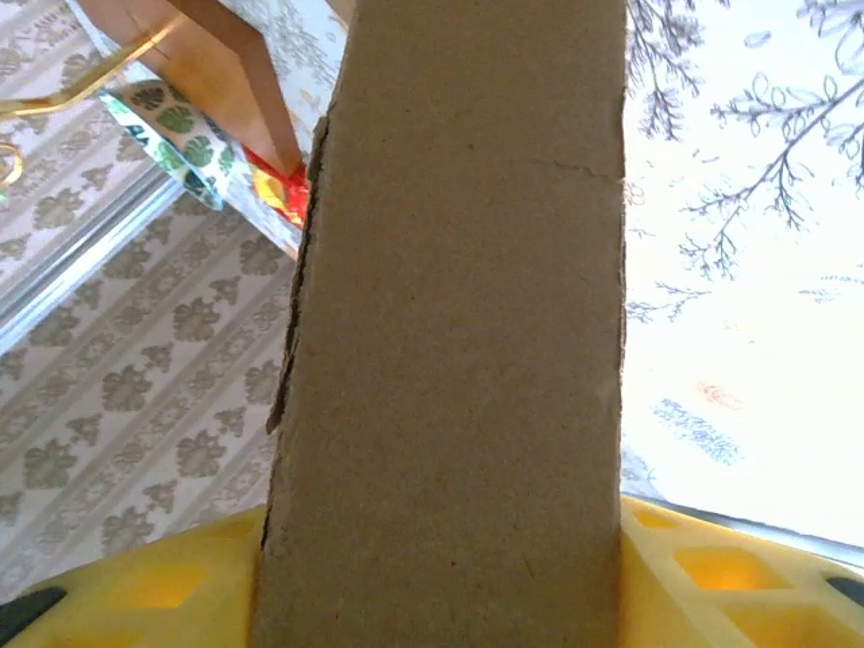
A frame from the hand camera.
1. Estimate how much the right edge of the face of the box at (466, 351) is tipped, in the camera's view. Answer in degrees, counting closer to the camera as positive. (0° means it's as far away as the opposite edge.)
-6
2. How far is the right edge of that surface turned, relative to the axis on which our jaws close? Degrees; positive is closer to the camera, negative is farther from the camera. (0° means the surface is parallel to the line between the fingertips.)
-2
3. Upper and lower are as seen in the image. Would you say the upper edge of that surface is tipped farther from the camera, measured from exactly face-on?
yes
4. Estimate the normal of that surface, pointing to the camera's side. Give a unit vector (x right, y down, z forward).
x=0.03, y=-0.20, z=-0.98
